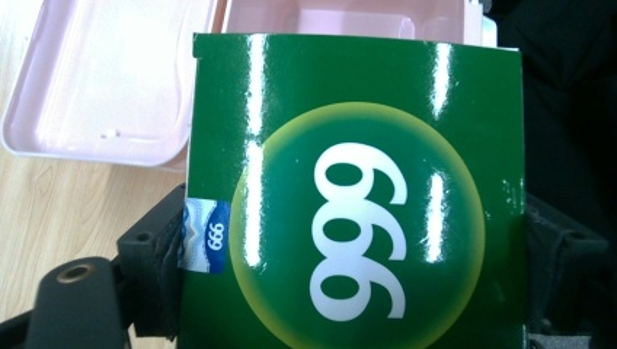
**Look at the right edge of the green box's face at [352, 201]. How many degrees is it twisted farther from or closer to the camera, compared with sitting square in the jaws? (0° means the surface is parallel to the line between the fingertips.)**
closer by 1°

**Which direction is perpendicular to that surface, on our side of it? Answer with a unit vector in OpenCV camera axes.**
x=-0.02, y=-0.07, z=-1.00

